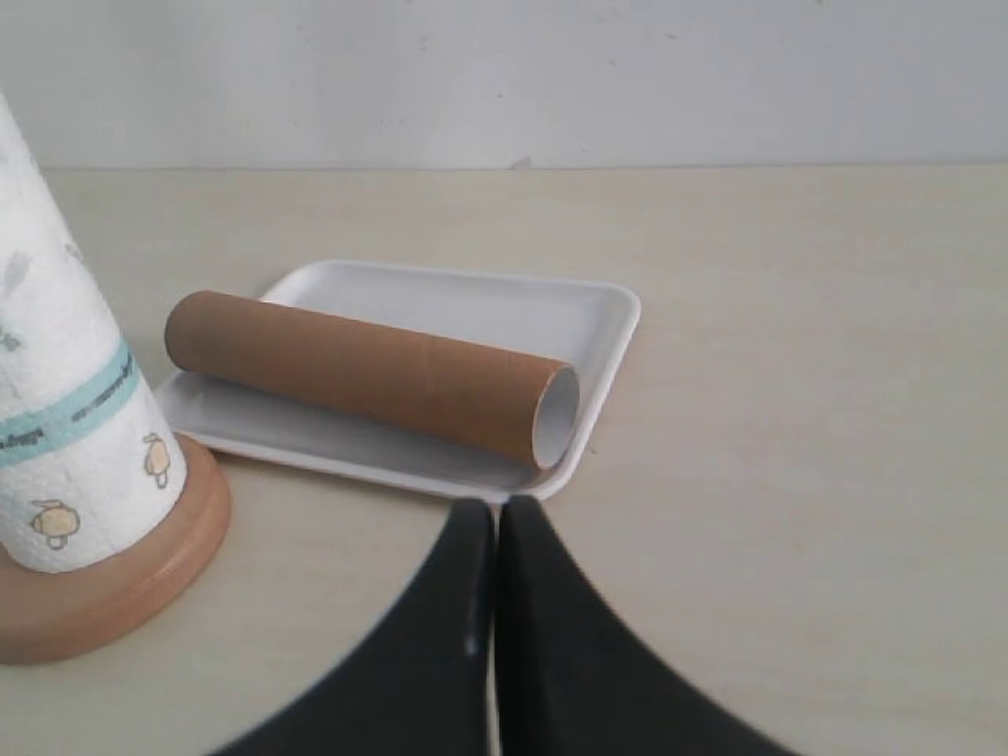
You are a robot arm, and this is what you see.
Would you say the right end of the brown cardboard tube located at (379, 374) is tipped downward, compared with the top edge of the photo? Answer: Yes
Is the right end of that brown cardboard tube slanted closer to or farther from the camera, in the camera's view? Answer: Closer
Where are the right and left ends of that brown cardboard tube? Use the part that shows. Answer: (575, 421) and (166, 323)
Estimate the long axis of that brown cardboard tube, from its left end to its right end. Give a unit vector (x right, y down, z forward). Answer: (0.88, 0.19, -0.44)
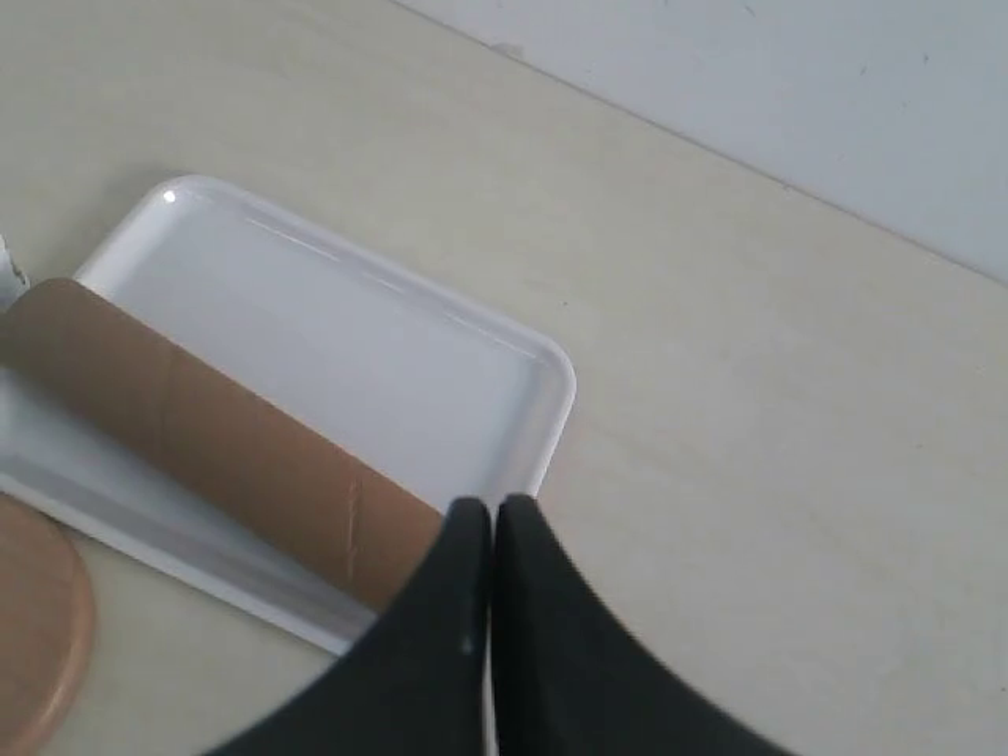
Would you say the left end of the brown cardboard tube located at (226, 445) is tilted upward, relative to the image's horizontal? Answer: Yes
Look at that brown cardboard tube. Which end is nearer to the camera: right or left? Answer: Right
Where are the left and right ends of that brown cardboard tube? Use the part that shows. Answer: (14, 302) and (412, 572)
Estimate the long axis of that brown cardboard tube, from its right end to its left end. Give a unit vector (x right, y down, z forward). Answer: (-0.84, -0.54, 0.07)
